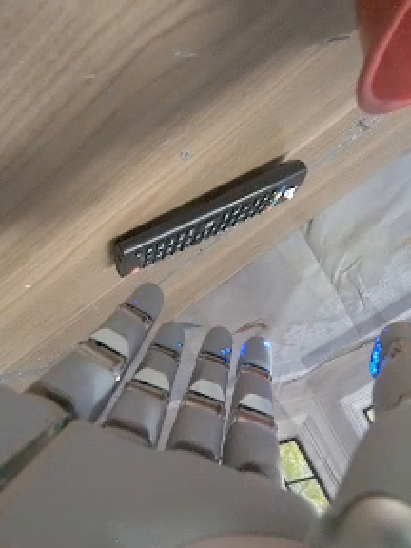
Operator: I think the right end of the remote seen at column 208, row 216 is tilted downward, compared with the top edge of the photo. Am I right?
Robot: no
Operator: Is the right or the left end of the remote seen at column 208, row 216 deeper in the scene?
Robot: right
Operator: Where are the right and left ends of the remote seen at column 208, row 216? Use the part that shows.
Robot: column 306, row 168 and column 114, row 262
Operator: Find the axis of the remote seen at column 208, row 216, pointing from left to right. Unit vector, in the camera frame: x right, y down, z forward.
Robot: x=0.84, y=-0.41, z=0.35
